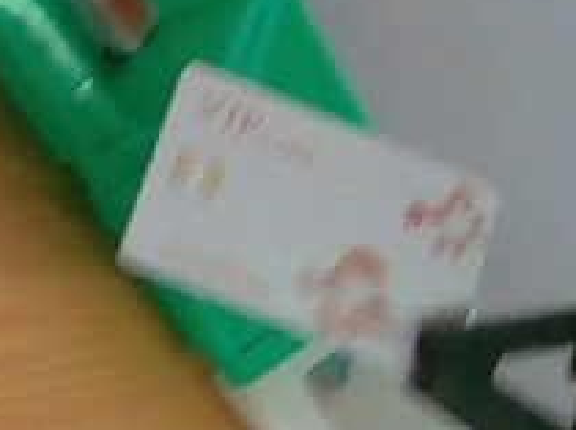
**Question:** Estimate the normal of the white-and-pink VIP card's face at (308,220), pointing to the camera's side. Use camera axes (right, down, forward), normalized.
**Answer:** x=0.42, y=-0.20, z=-0.89

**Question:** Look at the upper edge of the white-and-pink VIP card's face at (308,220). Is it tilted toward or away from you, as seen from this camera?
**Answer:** away

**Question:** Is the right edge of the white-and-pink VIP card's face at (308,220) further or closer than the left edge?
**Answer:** further

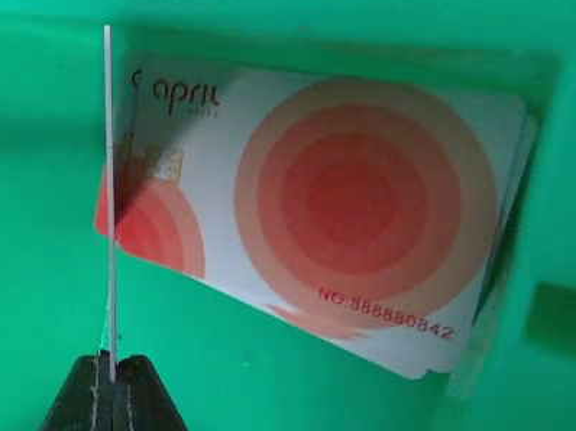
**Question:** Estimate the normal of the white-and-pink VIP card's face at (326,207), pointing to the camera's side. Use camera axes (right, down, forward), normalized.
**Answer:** x=-0.34, y=0.15, z=-0.93

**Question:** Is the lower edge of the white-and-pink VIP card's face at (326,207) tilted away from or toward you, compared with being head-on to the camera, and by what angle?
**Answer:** 9° away

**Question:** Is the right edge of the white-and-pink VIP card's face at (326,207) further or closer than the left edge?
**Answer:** closer

